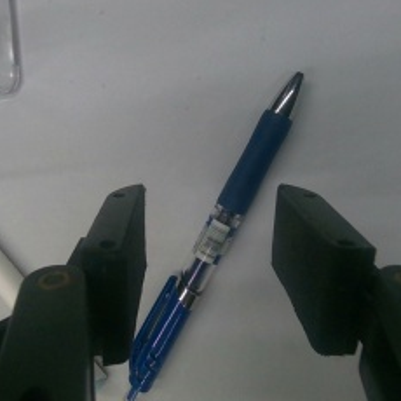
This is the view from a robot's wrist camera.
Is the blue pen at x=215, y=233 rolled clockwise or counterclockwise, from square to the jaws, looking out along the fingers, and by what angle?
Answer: 25° CW.
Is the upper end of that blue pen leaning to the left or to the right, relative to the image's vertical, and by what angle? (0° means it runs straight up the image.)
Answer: 29° right.
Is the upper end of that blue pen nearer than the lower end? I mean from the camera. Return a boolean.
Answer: True
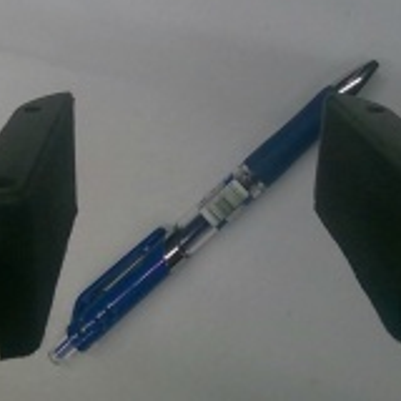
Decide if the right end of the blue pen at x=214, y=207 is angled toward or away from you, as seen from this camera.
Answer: Toward.
